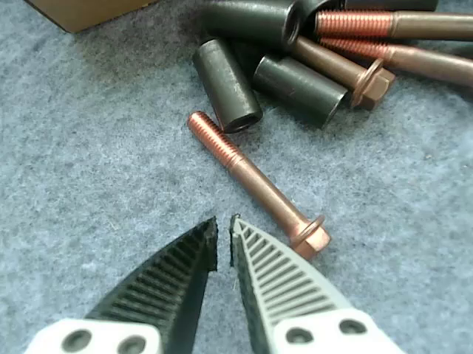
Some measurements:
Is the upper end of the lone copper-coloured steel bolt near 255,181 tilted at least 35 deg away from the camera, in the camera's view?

No.

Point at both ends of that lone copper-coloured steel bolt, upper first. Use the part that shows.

190,114 and 321,250

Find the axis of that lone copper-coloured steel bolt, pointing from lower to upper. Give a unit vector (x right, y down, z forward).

x=-0.66, y=-0.70, z=0.27

